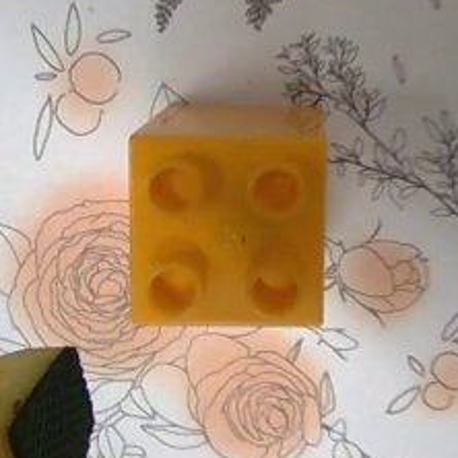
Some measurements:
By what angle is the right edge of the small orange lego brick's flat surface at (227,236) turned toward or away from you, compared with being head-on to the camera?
toward by 4 degrees
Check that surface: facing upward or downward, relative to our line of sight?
down
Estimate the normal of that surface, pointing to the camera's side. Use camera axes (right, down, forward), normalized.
x=-0.06, y=0.28, z=-0.96
